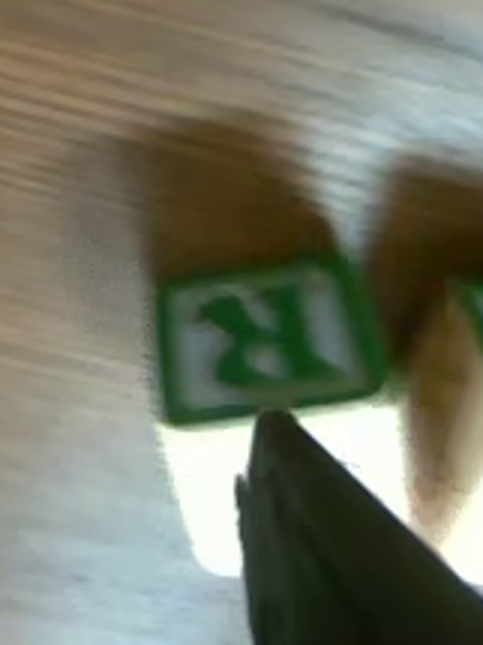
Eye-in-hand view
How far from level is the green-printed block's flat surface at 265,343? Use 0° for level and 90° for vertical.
84°
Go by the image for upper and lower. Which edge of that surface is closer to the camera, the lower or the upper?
lower
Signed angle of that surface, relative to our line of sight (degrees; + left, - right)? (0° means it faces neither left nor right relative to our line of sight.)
10
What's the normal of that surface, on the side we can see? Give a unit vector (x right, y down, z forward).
x=-0.15, y=-0.64, z=-0.76
